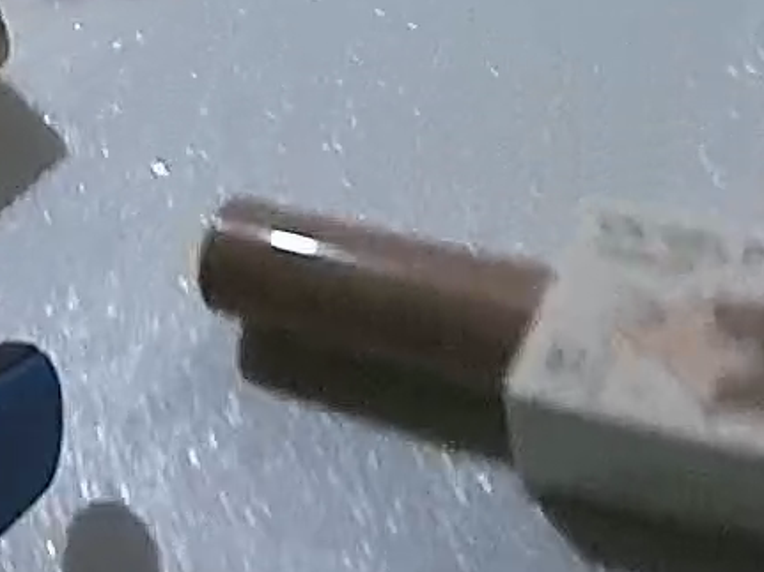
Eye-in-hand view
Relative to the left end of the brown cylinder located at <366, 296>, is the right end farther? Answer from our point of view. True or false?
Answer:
false
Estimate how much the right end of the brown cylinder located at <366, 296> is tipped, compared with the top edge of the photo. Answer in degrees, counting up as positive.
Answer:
-16
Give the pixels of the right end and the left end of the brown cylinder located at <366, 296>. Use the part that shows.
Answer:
<533, 343> and <201, 246>
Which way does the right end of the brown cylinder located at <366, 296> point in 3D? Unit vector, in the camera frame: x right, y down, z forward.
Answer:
[0.89, 0.25, -0.37]
